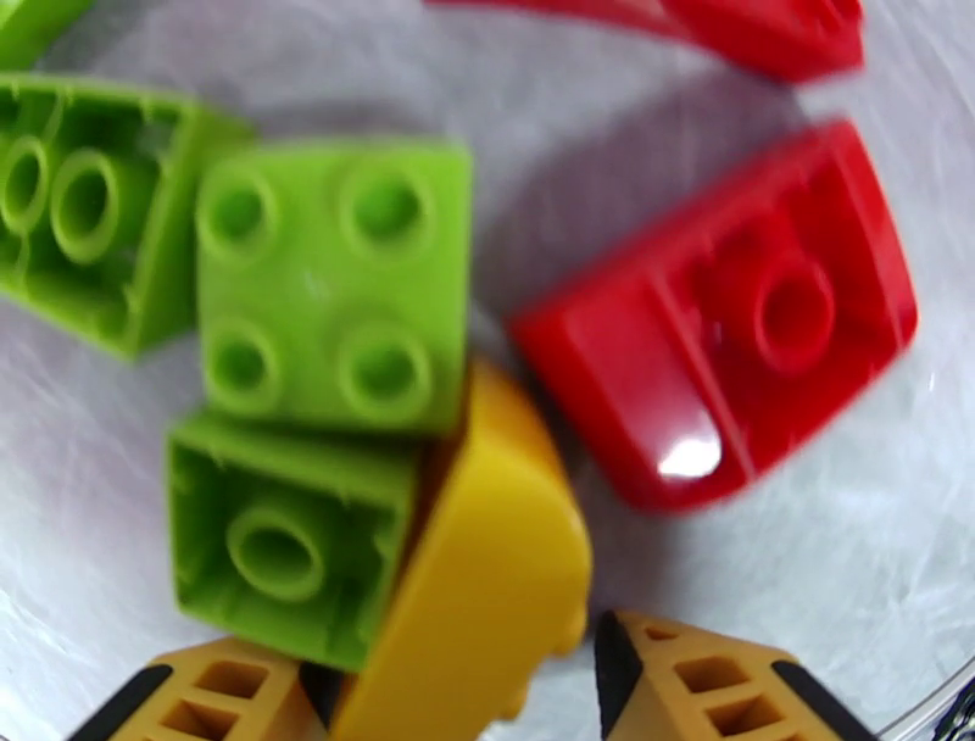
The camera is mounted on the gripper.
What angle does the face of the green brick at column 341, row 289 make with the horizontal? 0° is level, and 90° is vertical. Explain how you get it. Normal (right, down, forward): [0.08, 0.26, -0.96]
Up: [0.03, 0.27, -0.96]
Result: 3°
